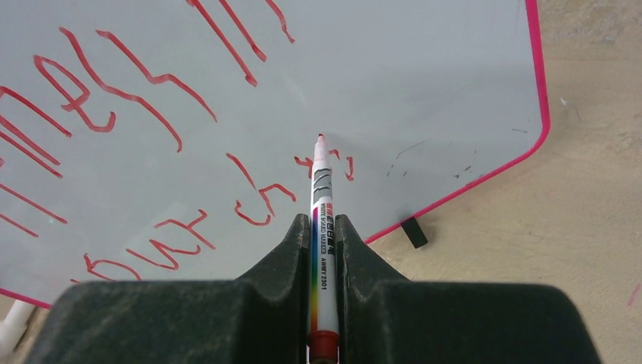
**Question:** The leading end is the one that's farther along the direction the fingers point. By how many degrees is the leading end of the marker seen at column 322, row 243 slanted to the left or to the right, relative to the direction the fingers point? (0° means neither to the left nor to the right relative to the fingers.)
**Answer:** left by 1°

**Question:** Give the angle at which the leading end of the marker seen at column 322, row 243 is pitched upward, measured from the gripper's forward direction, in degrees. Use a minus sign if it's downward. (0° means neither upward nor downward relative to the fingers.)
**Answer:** -14

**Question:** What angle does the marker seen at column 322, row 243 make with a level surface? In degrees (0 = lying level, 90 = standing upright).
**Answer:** 33°

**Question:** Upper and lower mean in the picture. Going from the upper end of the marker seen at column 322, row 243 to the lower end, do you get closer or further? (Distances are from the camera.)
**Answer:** closer

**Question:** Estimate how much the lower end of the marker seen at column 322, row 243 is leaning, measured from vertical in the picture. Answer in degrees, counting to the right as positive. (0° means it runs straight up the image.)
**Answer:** 1

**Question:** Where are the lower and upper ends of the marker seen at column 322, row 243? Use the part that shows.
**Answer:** column 324, row 363 and column 321, row 134

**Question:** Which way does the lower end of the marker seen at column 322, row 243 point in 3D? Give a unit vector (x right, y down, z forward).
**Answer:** [0.00, 0.52, -0.85]

